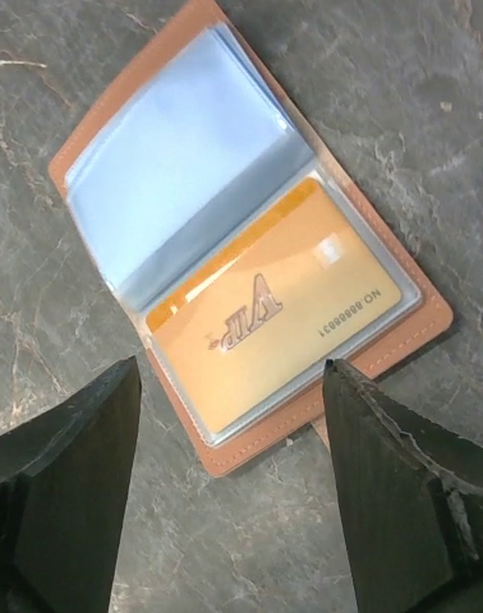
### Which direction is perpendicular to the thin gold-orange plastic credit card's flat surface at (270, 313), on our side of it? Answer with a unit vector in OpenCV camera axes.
x=-0.40, y=-0.05, z=-0.91

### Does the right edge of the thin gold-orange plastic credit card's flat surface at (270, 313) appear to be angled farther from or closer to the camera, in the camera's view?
closer

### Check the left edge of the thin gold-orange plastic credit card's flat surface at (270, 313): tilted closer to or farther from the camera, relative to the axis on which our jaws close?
farther

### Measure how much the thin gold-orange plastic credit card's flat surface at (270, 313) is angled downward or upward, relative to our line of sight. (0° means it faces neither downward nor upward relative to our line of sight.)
2 degrees up

